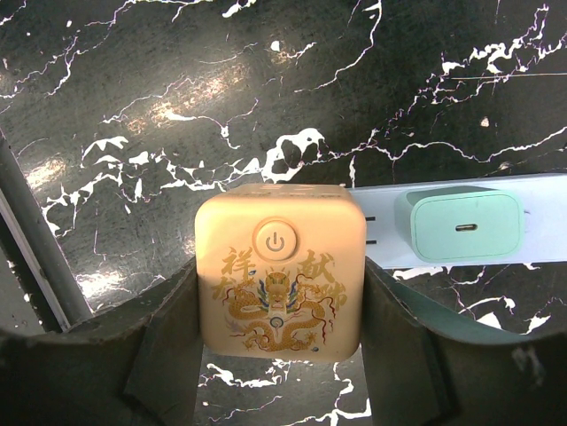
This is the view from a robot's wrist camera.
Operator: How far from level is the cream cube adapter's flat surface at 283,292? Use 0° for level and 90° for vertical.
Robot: 4 degrees
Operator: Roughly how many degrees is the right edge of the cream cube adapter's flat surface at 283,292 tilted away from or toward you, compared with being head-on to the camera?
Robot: Toward me by 7 degrees
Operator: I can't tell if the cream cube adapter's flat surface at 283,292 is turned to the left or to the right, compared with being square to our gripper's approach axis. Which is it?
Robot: To the left
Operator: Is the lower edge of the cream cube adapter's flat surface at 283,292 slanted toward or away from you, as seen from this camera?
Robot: Away from me
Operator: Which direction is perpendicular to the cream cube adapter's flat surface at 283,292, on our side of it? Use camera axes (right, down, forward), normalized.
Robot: x=-0.12, y=0.13, z=-0.98
